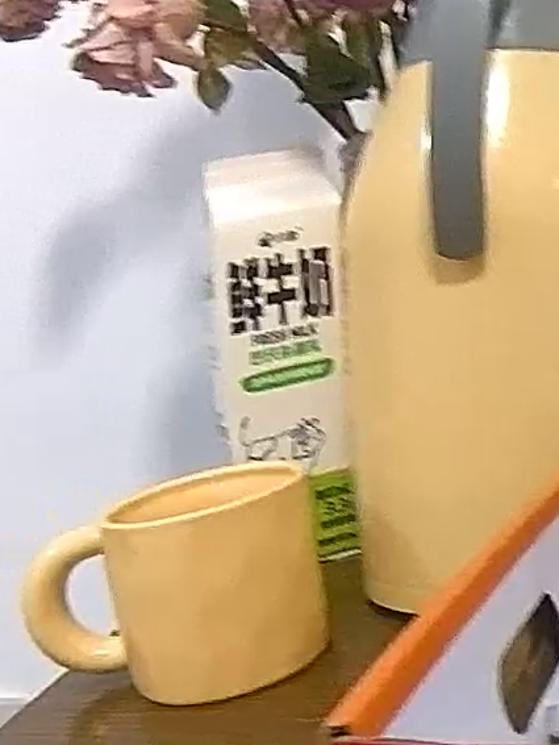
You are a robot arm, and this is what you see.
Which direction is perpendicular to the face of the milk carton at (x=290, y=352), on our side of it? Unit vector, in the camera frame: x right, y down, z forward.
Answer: (0.12, 0.04, -0.99)
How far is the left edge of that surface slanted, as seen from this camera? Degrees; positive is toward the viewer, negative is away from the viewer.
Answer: 7
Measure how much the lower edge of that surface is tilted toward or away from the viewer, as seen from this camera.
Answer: 2° away from the viewer
